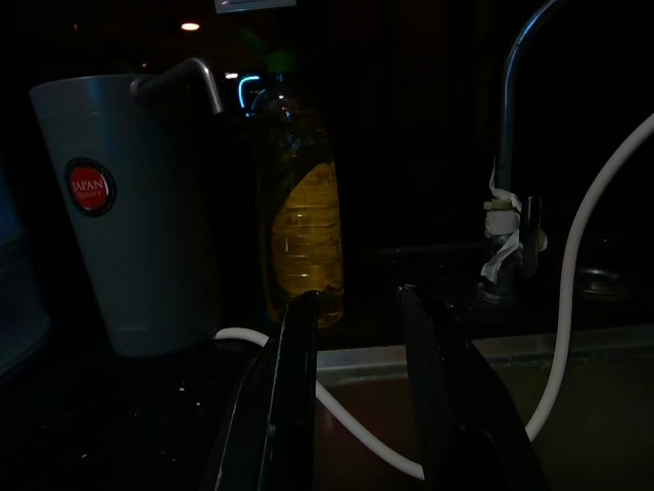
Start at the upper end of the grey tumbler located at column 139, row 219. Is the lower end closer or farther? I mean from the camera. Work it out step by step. Ends: lower column 180, row 348; upper column 93, row 76
Axis, upper to lower (right, down, forward): x=0.17, y=0.93, z=0.32
Result: farther
